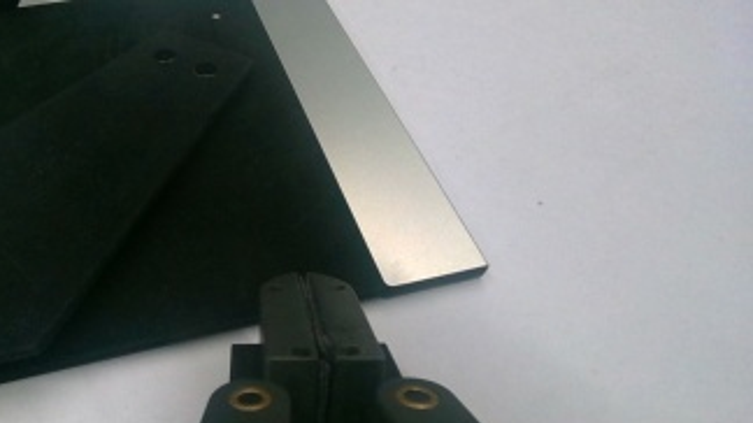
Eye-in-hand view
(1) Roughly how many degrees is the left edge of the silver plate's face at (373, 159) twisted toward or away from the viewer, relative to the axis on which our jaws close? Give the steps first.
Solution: Normal (right, down, forward): (0.21, -0.64, -0.74)
Line between the fingertips: (0.97, 0.02, 0.23)
Result: 1 degree toward
